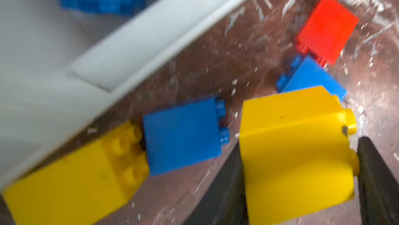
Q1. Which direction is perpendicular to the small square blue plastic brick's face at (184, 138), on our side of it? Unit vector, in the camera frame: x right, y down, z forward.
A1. [-0.15, 0.23, -0.96]

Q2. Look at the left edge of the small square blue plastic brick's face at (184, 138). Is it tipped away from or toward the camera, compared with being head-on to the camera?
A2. Away.

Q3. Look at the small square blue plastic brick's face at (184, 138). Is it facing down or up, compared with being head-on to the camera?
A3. Down.

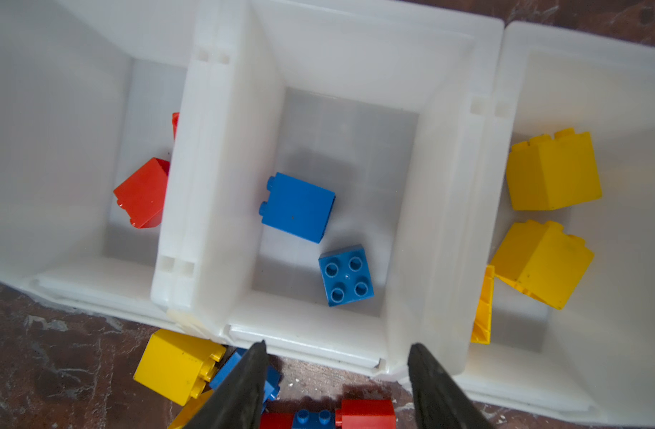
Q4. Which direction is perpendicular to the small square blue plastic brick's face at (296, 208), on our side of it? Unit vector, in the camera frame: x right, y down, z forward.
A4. [-0.07, 0.03, -1.00]

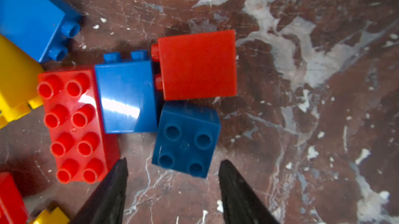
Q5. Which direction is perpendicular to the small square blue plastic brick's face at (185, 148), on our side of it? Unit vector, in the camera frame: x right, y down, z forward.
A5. [0.04, 0.39, -0.92]

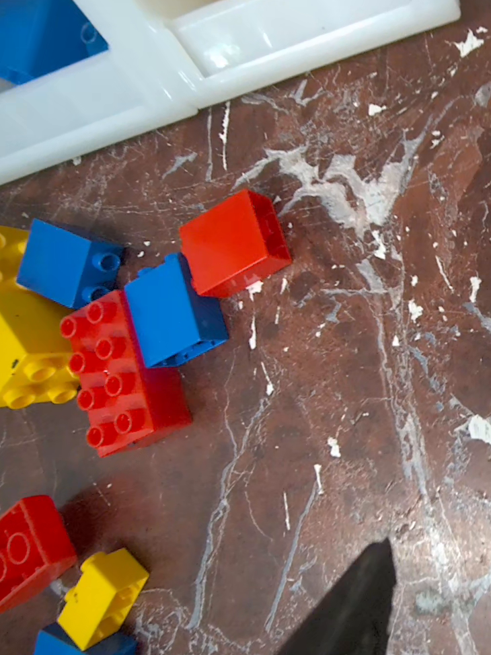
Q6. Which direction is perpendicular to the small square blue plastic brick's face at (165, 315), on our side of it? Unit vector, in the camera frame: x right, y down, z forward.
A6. [-0.68, -0.02, -0.73]

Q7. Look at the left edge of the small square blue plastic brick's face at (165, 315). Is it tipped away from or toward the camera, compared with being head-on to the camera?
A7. Away.

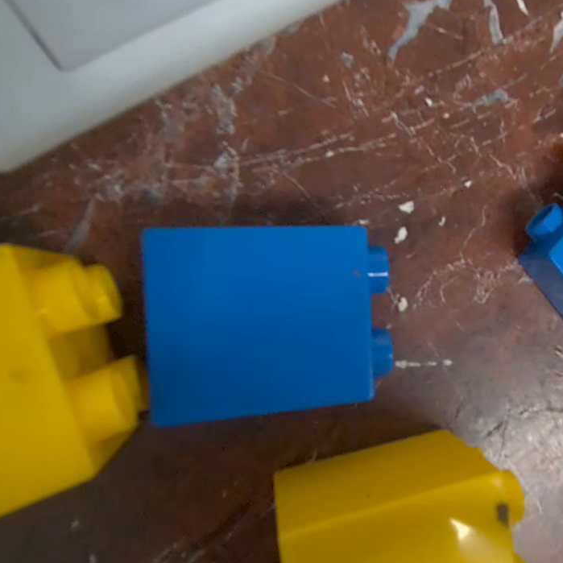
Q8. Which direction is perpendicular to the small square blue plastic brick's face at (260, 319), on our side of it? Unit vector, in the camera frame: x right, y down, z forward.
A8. [0.03, -0.02, -1.00]

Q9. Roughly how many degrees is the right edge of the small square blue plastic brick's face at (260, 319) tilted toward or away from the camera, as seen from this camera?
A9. 0 degrees.

